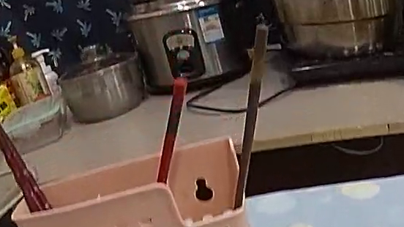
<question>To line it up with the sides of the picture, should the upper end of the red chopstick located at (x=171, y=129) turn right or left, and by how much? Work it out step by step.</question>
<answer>Ends: upper (x=182, y=76); lower (x=161, y=183)
Result: turn it 11 degrees left</answer>
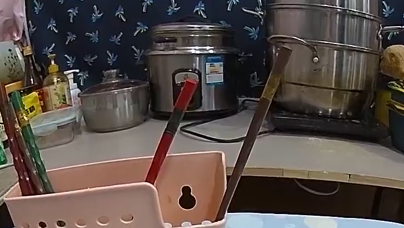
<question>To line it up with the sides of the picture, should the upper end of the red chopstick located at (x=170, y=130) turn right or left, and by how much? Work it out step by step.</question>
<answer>Ends: upper (x=193, y=78); lower (x=149, y=183)
Result: turn it 23 degrees left</answer>
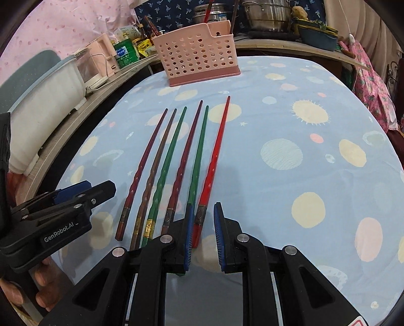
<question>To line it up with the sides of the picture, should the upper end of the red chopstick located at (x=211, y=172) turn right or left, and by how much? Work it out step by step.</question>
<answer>Ends: upper (x=229, y=96); lower (x=191, y=248)
Result: turn it 14 degrees left</answer>
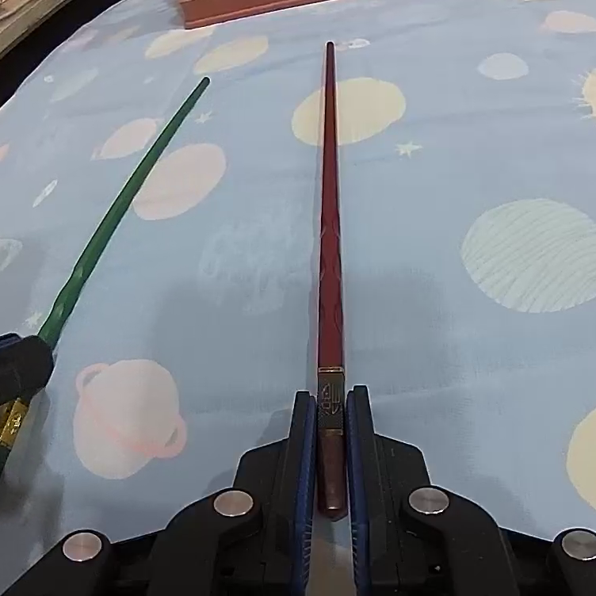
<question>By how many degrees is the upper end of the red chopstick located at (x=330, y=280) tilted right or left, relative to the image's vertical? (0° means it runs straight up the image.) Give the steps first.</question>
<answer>Ends: upper (x=328, y=43); lower (x=332, y=518)
Result: 1 degree left</answer>
